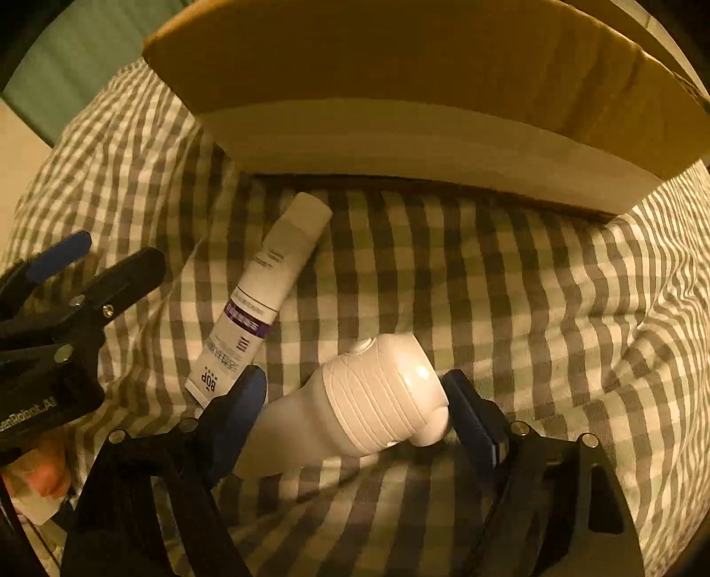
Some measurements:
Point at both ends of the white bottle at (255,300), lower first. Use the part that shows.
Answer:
(199,404) and (321,201)
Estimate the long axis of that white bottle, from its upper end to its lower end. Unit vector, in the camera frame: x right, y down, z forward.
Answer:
(-0.54, 0.84, -0.09)
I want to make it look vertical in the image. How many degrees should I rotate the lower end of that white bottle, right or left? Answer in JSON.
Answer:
{"turn": "right", "degrees": 31}
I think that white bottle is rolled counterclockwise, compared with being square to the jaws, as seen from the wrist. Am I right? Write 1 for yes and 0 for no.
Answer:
0
